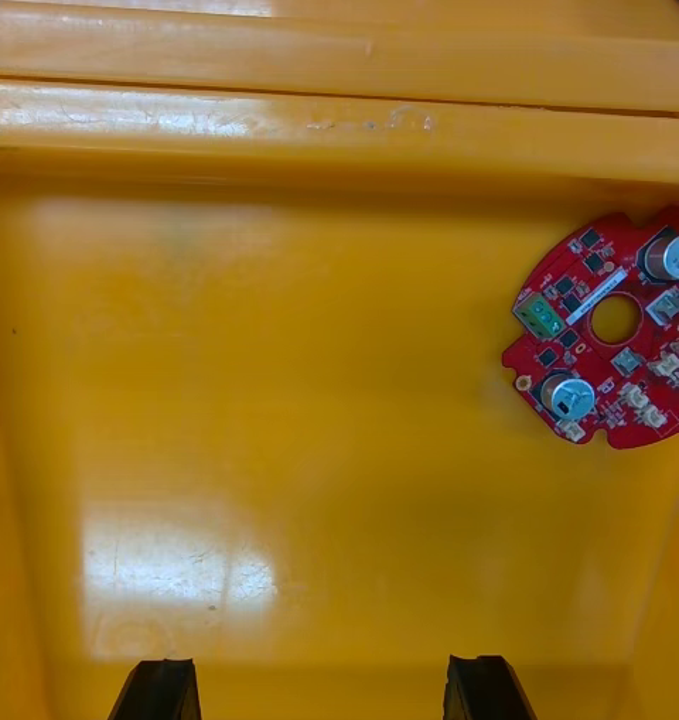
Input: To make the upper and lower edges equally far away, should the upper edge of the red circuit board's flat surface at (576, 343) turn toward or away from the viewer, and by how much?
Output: turn it 3° away from the viewer
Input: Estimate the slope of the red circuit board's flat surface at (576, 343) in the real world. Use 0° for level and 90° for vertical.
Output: 13°
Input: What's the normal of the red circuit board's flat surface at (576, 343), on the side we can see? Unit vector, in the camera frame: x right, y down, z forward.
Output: x=-0.09, y=0.07, z=-0.99
